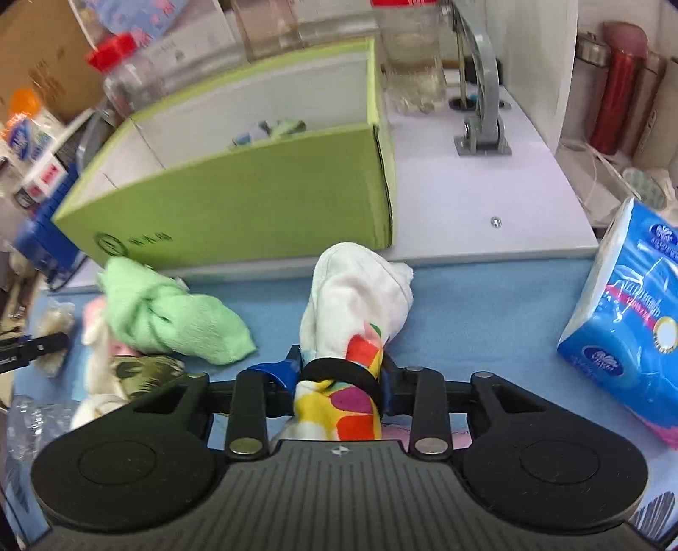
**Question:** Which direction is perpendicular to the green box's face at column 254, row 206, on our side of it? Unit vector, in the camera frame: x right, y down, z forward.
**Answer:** [-0.10, 0.84, -0.53]

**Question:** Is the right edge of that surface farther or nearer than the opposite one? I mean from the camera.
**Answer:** Nearer.

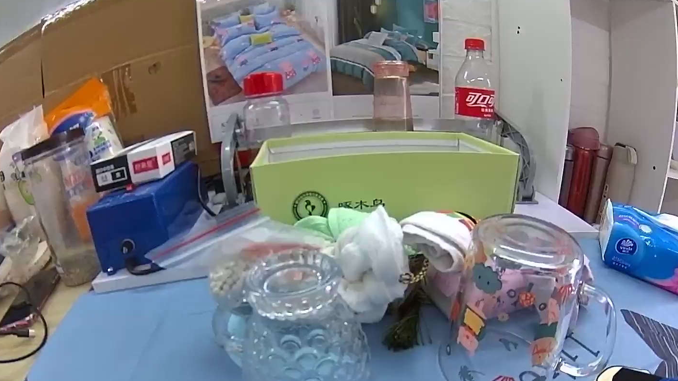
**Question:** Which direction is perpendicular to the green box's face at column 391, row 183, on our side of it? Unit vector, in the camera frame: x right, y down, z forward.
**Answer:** [0.10, 0.26, -0.96]

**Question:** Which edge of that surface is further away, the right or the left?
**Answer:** Right.

